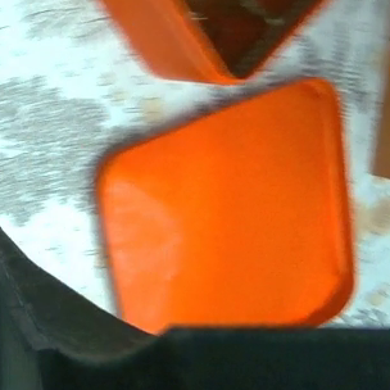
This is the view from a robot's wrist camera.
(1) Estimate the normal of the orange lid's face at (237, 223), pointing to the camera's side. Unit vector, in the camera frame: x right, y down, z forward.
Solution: (0.64, 0.25, -0.72)
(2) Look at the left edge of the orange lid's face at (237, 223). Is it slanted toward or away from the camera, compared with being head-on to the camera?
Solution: Toward
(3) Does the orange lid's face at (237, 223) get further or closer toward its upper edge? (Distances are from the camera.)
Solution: Closer
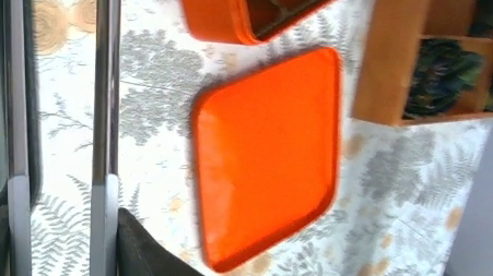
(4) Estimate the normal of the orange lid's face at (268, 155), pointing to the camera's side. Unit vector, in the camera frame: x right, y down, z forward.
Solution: (0.74, 0.24, -0.63)
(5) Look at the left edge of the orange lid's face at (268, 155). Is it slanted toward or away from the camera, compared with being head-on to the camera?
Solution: Toward
